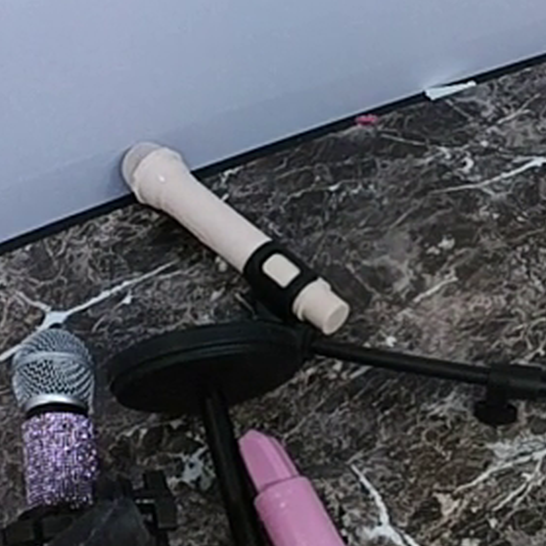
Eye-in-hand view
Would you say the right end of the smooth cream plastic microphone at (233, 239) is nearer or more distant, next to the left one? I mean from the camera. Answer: nearer
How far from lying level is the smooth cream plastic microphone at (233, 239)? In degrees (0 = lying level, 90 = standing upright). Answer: 1 degree
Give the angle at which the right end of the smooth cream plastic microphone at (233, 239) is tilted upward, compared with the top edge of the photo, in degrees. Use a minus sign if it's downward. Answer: -40
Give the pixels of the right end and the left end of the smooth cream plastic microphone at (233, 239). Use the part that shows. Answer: (340, 326) and (129, 150)
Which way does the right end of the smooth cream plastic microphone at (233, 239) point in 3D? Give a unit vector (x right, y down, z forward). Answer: (0.66, 0.53, -0.53)
